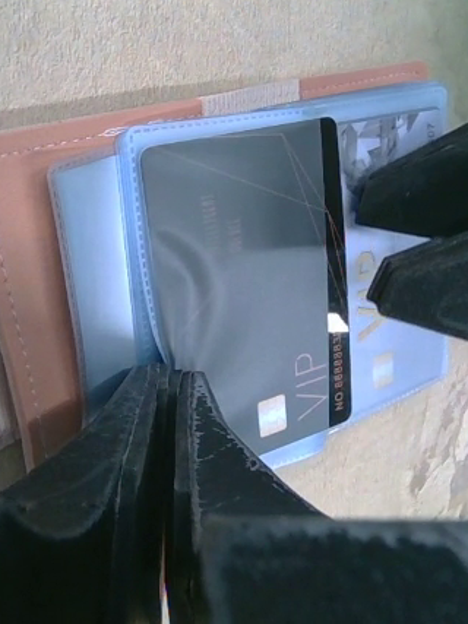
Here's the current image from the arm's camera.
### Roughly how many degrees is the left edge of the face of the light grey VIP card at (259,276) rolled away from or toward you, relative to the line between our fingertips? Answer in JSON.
{"direction": "toward", "degrees": 32}

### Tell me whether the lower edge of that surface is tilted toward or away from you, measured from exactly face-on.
Away.

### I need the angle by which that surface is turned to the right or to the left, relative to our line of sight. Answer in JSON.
{"direction": "right", "degrees": 38}

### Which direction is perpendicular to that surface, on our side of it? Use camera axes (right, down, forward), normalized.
x=0.57, y=0.22, z=-0.79

